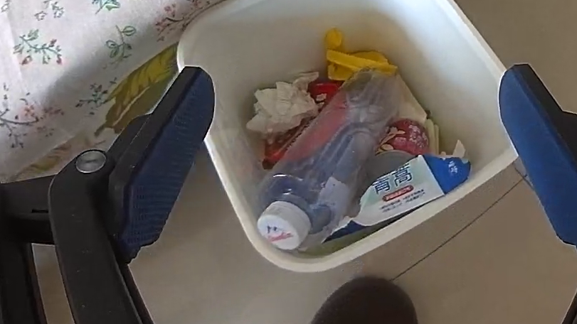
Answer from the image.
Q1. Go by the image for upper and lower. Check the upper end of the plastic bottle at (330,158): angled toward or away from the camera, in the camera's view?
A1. away

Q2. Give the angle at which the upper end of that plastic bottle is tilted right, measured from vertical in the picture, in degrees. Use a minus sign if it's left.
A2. 31

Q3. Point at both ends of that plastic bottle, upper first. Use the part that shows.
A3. (382,67) and (276,246)

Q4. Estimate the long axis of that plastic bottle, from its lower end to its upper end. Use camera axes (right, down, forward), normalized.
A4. [0.43, -0.62, 0.66]

